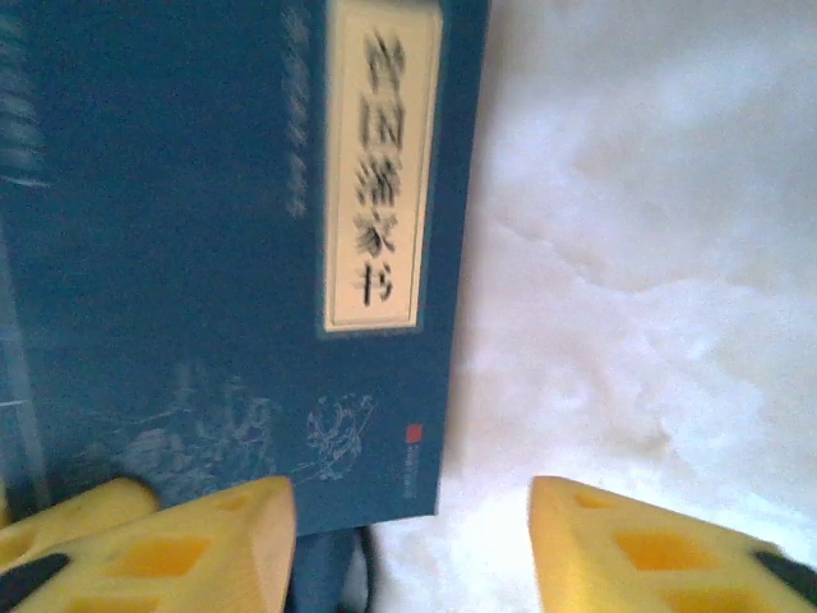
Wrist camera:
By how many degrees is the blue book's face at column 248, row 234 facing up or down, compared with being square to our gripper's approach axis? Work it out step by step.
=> Normal (right, down, forward): [0.39, 0.28, -0.88]
Fingers: [0.00, -0.43, 0.91]
Result: 7° up
